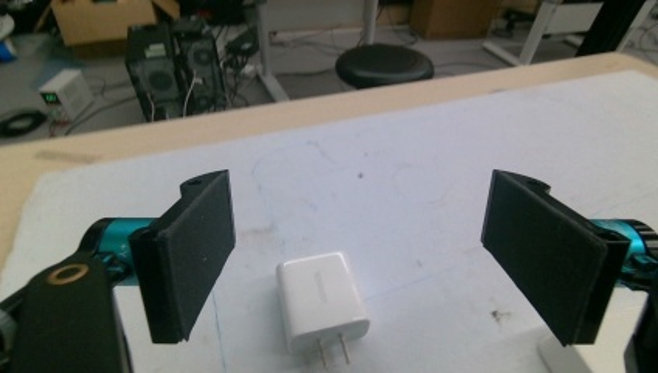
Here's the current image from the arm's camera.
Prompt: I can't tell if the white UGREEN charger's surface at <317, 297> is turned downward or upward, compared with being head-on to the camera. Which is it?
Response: upward

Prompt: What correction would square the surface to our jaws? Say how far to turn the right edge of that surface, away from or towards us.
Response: turn it 2° towards us

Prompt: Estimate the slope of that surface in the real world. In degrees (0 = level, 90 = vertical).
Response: 1°

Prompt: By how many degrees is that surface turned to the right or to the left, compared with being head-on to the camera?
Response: 1° to the right

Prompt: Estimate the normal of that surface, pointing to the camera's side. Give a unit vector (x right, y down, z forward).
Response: x=0.04, y=-0.73, z=-0.68

